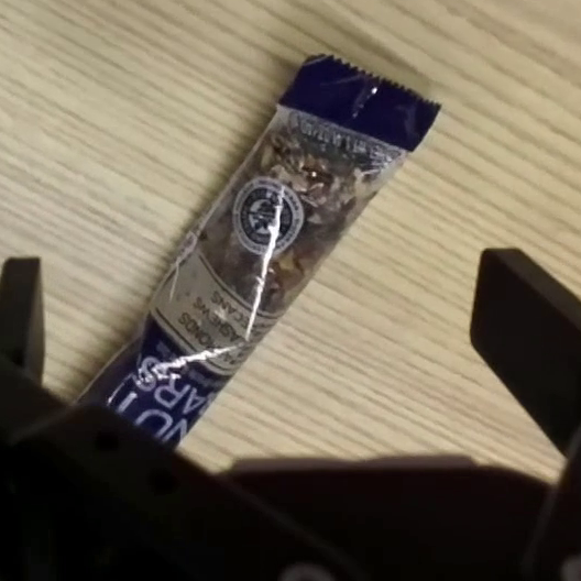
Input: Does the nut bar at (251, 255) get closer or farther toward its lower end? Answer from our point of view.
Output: farther
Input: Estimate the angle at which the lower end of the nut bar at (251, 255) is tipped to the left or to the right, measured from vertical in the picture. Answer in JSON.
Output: {"direction": "left", "degrees": 35}
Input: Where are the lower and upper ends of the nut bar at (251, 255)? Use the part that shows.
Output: (126, 436) and (380, 69)
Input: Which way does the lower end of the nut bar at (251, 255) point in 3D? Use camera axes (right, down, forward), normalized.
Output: [-0.56, 0.78, 0.30]
